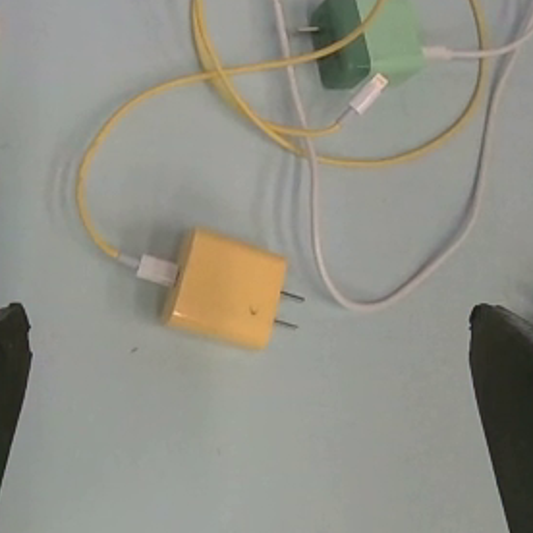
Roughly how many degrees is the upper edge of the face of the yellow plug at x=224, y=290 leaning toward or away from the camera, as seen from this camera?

away by 7°

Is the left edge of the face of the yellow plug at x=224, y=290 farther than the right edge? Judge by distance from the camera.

no

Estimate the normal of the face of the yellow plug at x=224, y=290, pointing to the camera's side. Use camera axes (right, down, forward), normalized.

[0.32, -0.14, -0.94]

